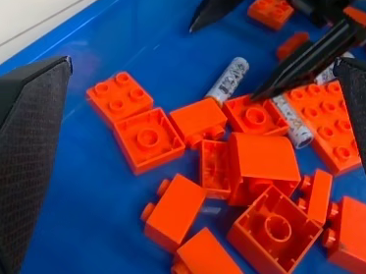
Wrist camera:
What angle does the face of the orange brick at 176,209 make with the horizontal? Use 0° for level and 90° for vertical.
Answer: 3 degrees
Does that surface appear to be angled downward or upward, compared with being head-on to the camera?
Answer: Up
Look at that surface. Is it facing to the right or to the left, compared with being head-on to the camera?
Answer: Right
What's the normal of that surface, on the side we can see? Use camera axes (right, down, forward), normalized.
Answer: (0.15, -0.55, -0.82)
